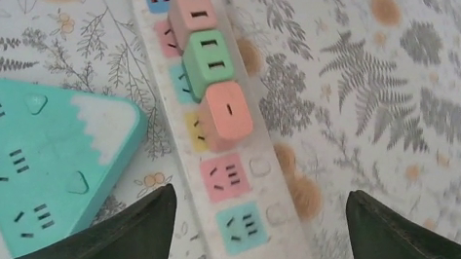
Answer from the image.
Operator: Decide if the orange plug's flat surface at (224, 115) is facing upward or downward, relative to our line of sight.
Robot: Upward
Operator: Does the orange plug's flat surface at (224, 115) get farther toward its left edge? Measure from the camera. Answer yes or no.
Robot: No
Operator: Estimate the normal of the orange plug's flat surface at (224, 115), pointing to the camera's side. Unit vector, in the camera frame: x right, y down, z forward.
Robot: (0.25, -0.28, -0.93)
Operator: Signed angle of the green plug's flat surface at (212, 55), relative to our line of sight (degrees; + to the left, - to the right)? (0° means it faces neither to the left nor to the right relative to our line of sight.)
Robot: -15
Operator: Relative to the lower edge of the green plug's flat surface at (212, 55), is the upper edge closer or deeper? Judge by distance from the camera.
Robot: Deeper
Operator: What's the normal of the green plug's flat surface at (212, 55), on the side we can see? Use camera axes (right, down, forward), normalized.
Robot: (0.26, -0.31, -0.91)
